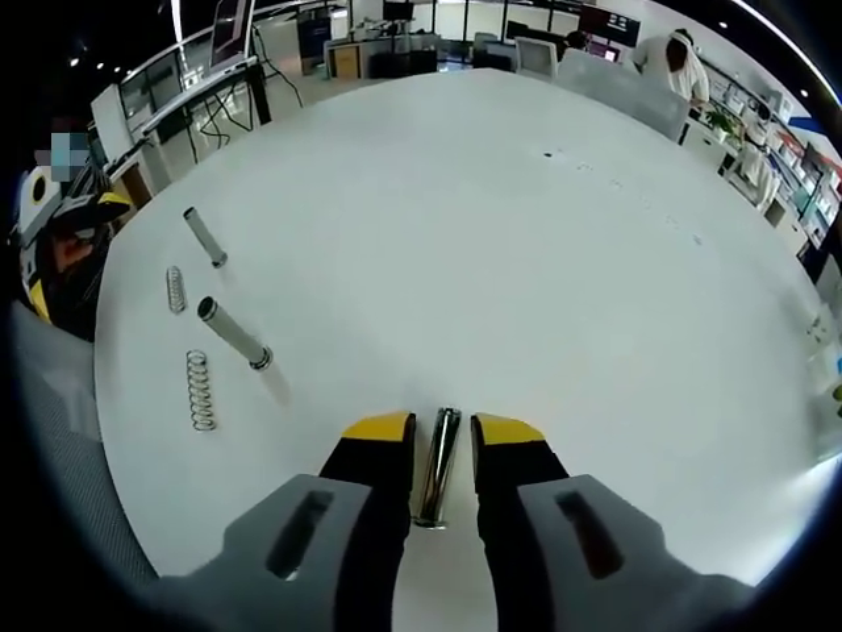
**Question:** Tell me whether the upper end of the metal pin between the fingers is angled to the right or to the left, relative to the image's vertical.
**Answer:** Right.

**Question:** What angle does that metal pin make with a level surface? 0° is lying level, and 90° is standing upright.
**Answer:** 4°.

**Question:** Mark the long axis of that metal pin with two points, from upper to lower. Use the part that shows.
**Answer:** <450, 407> and <426, 528>

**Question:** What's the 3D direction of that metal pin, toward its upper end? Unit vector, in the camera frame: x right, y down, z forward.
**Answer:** (0.20, -0.85, 0.49)

